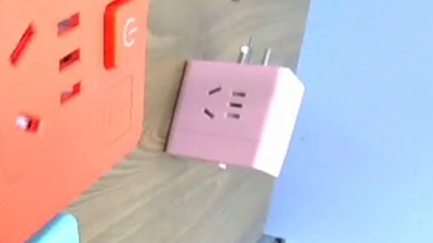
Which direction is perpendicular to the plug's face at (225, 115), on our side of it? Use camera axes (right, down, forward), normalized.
x=-0.28, y=-0.16, z=-0.95

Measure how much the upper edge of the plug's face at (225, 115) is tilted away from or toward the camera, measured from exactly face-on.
10° away

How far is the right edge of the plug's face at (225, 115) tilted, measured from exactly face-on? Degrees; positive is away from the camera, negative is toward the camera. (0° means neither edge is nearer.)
-16

